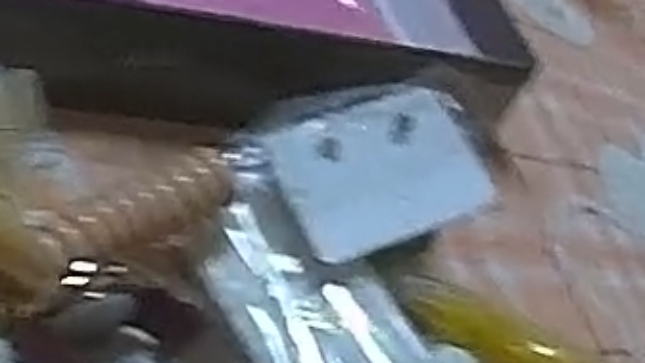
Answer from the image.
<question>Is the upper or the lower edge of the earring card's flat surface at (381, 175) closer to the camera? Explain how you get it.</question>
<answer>Normal (right, down, forward): [0.42, -0.48, -0.77]
Result: Lower</answer>
